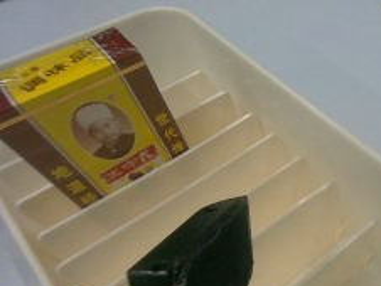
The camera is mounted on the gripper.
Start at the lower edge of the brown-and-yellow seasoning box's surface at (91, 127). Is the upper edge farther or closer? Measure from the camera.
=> closer
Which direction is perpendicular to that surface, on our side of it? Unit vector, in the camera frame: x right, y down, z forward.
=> [0.50, 0.63, -0.59]
